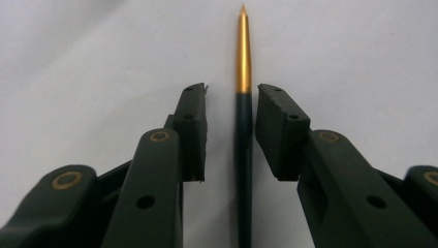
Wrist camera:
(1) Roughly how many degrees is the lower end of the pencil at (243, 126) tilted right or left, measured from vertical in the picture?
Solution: 0 degrees
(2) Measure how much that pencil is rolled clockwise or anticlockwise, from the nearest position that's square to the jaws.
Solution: 0 degrees
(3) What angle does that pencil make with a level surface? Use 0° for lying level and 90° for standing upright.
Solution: 1 degree
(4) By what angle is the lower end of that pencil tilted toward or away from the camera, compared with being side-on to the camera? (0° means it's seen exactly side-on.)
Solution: 2 degrees away from the camera
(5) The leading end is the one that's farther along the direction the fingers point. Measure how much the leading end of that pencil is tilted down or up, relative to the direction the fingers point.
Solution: 74 degrees up
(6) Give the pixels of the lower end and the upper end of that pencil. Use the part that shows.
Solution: (243, 247) and (243, 5)
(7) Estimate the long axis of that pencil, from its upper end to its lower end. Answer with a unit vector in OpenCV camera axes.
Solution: x=0.00, y=1.00, z=0.02
